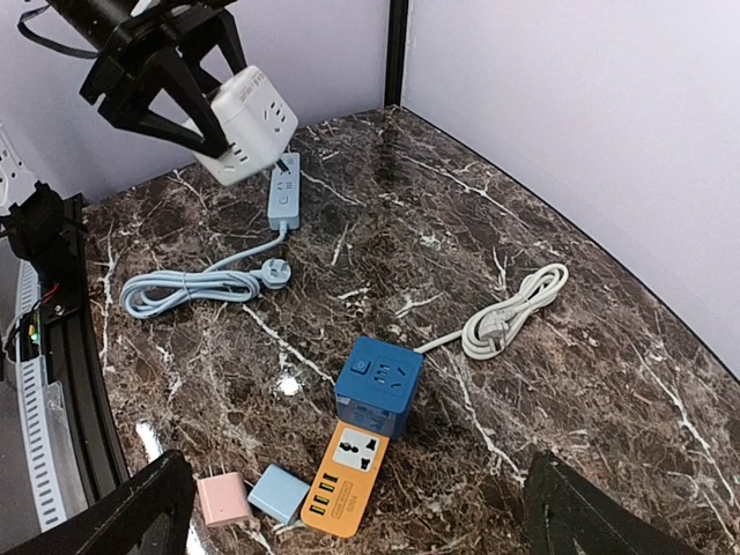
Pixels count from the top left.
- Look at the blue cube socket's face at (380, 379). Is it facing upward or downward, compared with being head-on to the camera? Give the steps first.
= Normal (right, down, forward): x=0.00, y=-0.69, z=-0.73
Result: Up.
